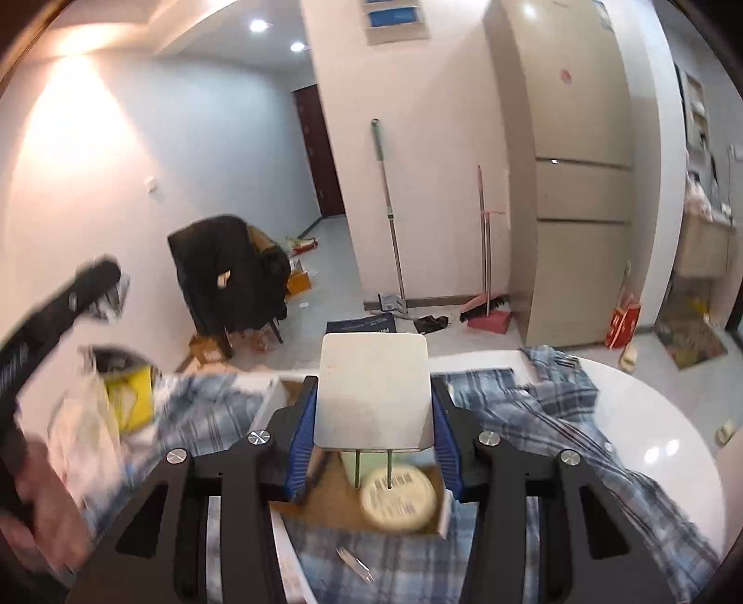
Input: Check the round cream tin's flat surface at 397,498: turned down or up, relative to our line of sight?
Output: up
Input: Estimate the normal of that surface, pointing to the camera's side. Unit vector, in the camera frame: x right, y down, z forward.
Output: (-0.18, -0.80, -0.57)
